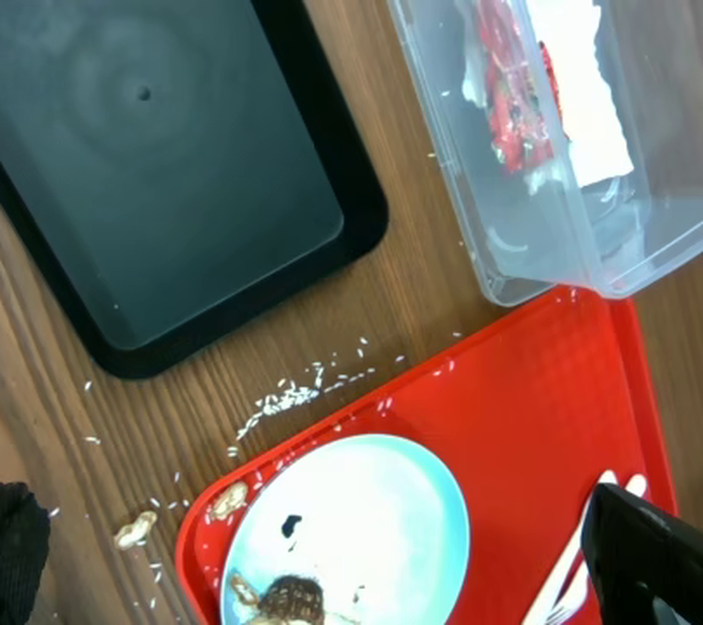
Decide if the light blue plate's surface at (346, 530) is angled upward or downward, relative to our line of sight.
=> Down
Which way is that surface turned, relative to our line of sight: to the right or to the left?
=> Right
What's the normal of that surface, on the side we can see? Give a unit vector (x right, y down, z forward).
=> [0.45, 0.07, -0.89]
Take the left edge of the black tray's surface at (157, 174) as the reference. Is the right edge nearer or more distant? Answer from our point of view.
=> More distant
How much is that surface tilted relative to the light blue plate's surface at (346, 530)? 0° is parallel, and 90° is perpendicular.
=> 1 deg
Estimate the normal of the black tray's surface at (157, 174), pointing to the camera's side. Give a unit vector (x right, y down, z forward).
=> [0.46, 0.09, -0.88]
